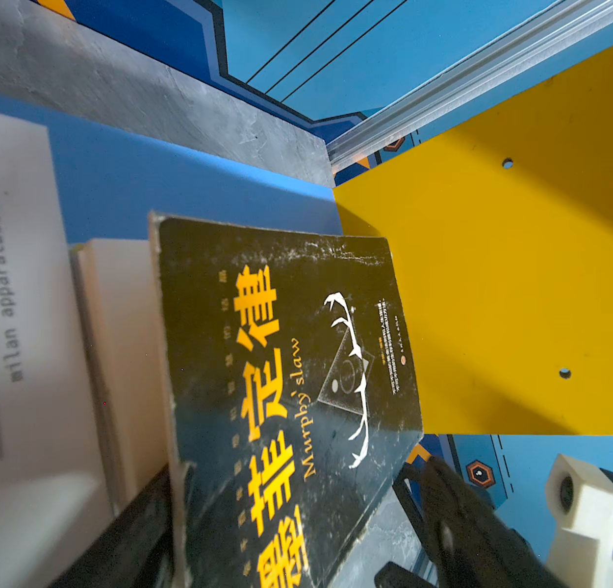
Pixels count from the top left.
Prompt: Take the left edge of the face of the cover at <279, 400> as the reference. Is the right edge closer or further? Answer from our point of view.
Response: further

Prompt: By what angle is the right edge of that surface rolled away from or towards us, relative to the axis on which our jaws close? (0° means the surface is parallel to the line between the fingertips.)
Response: 57 degrees away from us

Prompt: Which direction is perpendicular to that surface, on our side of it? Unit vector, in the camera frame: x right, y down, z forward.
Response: (0.85, -0.14, -0.51)

